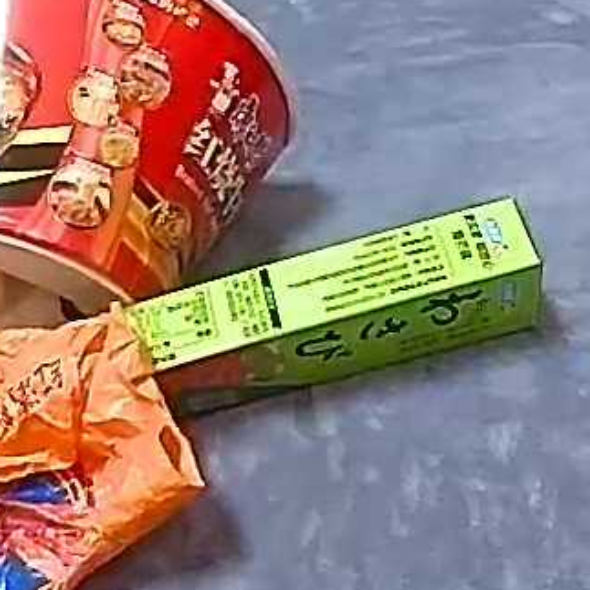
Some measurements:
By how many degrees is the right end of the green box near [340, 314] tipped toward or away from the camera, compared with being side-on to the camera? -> Away by 3 degrees.
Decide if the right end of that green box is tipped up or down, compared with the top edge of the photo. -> Up.
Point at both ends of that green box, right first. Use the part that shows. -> [539, 261] and [143, 370]
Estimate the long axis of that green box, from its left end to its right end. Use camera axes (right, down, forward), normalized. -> x=0.97, y=-0.26, z=0.02
